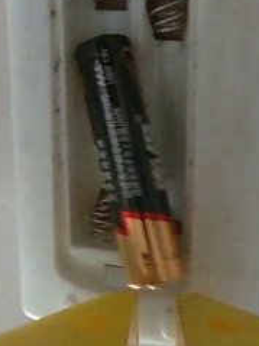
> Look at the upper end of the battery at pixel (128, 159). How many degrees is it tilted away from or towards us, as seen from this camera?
Towards us by 6 degrees
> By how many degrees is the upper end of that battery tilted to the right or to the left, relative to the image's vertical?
To the left by 13 degrees
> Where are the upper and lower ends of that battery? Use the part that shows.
(100, 35) and (157, 286)
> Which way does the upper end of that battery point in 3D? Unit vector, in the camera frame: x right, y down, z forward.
x=-0.22, y=-0.97, z=-0.13
